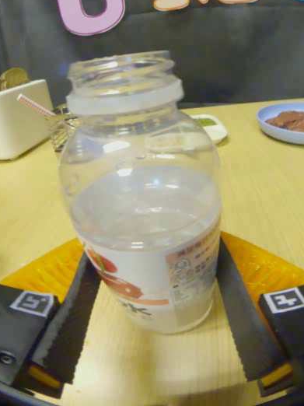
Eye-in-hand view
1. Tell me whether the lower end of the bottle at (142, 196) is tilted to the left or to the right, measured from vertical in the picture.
right
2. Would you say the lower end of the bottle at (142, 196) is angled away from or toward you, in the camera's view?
away
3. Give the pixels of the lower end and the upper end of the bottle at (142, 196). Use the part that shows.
(177, 331) and (115, 55)
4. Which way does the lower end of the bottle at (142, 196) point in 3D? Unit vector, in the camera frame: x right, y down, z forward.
x=0.17, y=0.91, z=0.37
